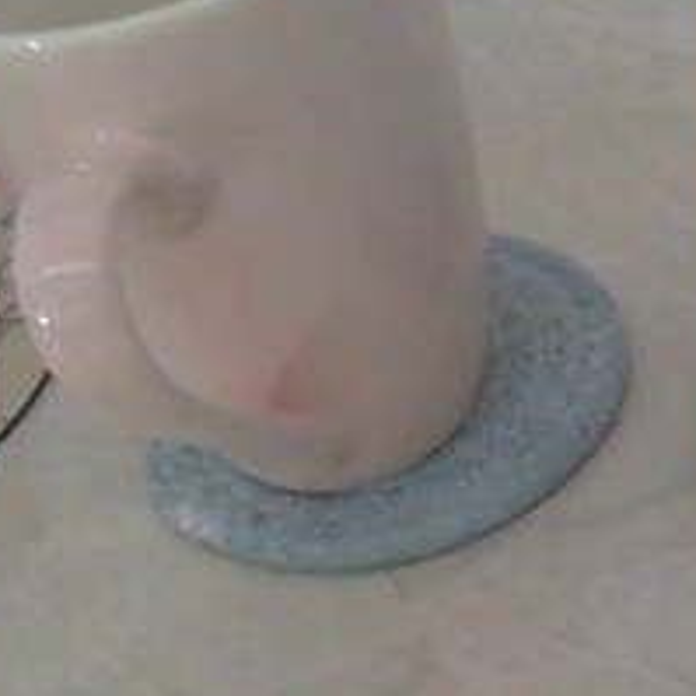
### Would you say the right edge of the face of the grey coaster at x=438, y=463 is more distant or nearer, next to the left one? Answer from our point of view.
nearer

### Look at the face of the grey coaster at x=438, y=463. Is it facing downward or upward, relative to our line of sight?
up

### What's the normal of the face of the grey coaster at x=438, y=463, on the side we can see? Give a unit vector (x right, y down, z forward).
[-0.30, -0.77, -0.56]

